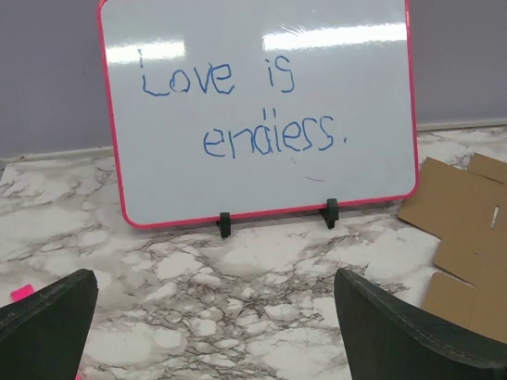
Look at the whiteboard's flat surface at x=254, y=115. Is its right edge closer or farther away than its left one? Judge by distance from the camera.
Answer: farther away
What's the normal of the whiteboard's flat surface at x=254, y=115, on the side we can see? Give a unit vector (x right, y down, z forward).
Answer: x=0.18, y=0.01, z=-0.98
